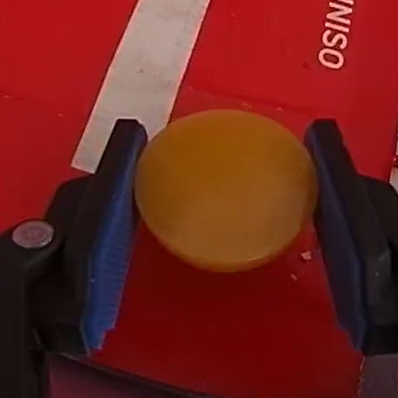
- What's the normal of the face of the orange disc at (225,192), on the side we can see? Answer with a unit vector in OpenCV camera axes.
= [0.01, -0.26, -0.97]
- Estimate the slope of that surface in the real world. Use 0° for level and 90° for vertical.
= 6°
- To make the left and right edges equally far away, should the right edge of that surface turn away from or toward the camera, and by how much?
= Turn it 3° toward the camera
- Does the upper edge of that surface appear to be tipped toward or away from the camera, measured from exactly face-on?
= Away
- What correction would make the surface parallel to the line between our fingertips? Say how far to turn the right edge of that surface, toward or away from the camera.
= Turn it 3° toward the camera
